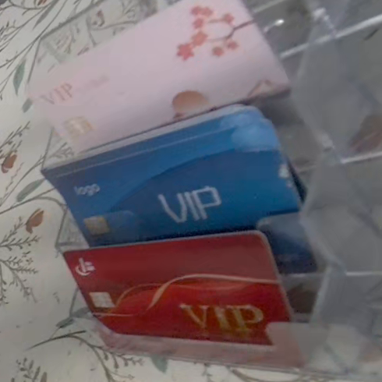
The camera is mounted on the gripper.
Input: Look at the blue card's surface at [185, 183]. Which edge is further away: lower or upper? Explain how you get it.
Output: Normal (right, down, forward): x=-0.45, y=0.56, z=-0.69
Result: lower
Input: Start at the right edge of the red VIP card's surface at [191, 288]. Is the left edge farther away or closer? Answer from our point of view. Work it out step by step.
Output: Normal (right, down, forward): x=-0.46, y=0.54, z=-0.71
Result: farther away
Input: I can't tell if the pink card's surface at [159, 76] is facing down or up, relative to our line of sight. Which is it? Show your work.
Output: Normal (right, down, forward): x=-0.35, y=0.72, z=-0.59
Result: down
